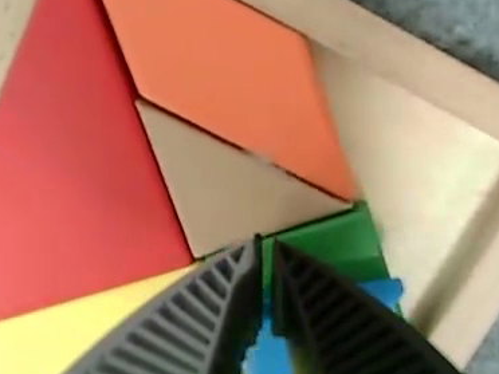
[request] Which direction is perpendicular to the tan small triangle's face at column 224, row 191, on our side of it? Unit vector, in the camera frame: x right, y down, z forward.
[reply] (-0.12, 0.37, -0.92)
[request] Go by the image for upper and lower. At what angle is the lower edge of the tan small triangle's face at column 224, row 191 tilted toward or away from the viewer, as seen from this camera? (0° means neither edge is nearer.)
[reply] 22 degrees away from the viewer
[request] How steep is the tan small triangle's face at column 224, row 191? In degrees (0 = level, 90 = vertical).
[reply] 1 degree
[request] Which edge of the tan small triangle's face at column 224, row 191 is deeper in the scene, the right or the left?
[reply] the left edge
